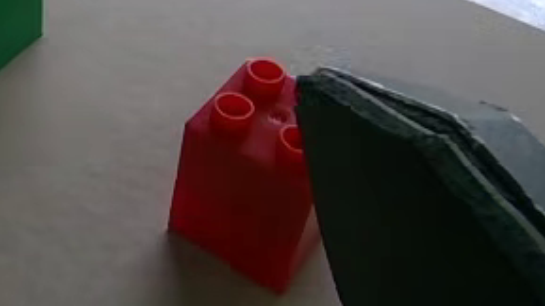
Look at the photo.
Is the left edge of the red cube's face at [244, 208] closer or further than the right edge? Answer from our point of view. further
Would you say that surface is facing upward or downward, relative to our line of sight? down
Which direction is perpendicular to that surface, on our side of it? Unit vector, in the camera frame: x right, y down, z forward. x=-0.40, y=0.56, z=-0.73
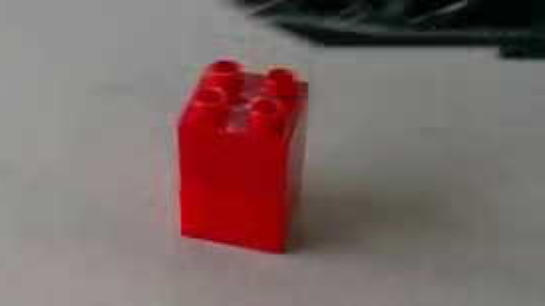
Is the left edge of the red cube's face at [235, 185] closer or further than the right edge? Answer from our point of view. further
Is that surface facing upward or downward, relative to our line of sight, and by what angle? down by 25 degrees
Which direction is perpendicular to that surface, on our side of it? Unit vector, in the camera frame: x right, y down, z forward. x=-0.25, y=0.38, z=-0.89
